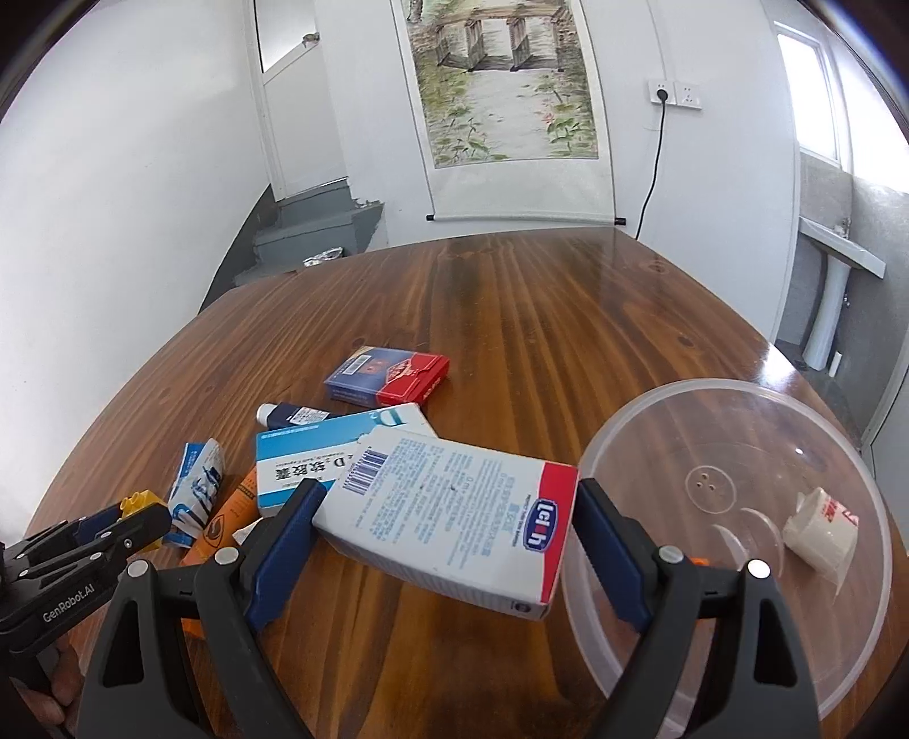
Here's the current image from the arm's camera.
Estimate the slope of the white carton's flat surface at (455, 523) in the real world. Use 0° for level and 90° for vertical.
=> 5 deg
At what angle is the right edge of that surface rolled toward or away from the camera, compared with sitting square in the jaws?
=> toward by 6 deg
